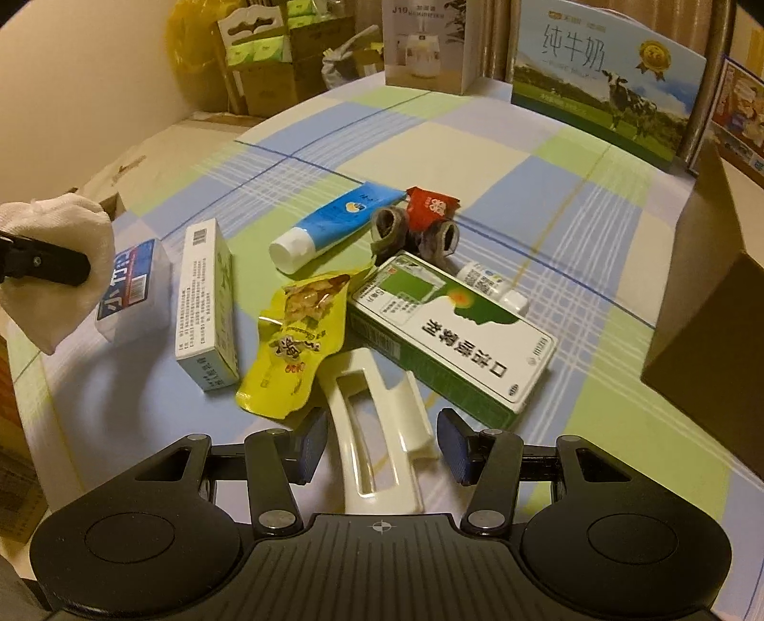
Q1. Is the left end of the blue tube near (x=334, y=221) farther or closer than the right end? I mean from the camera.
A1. Closer

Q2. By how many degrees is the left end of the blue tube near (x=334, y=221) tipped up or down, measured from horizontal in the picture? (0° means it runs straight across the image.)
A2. Down by 35°

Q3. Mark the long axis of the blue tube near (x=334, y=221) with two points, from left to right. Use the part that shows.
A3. (x=274, y=265) and (x=397, y=180)

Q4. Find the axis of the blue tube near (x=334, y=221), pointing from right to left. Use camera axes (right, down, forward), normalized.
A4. (-0.46, 0.56, -0.69)

